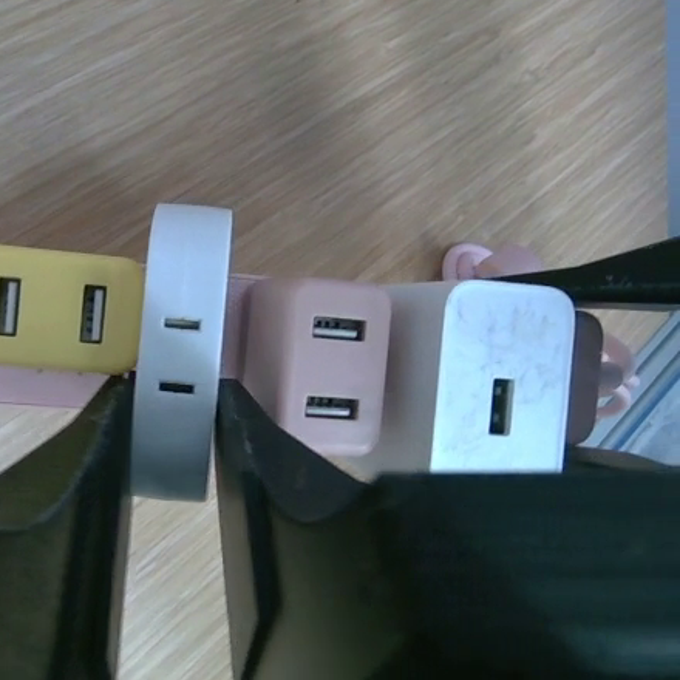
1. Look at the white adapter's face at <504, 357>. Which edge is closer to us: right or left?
The left edge.
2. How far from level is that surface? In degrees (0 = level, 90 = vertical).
27 degrees.
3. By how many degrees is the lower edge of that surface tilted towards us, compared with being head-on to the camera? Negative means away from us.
-6
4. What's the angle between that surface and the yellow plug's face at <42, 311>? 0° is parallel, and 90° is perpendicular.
0 degrees.
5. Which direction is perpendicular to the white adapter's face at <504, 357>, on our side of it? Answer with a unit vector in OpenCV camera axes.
(0.36, 0.06, -0.93)
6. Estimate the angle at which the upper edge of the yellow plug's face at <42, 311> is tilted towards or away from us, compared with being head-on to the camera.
2 degrees towards us.
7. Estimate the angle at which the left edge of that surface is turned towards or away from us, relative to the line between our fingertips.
7 degrees towards us.
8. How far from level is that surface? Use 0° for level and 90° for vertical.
27 degrees.
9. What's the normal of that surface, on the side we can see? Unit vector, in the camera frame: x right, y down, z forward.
(0.37, 0.07, -0.93)
